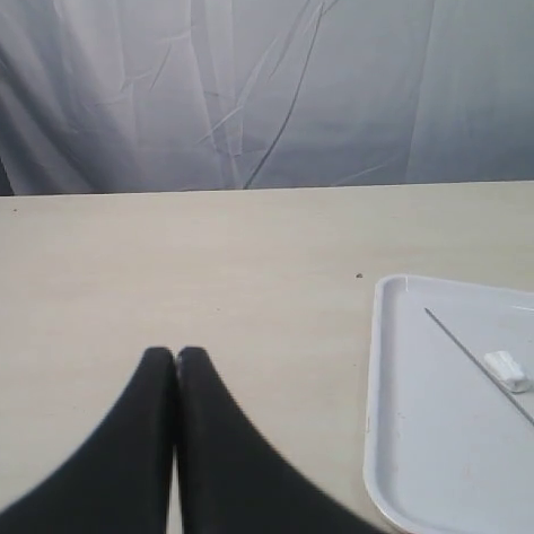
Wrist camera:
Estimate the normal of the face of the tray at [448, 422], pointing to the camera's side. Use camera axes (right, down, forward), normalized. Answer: (0.06, -0.85, -0.53)
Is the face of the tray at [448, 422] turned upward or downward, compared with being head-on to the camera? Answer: Upward.
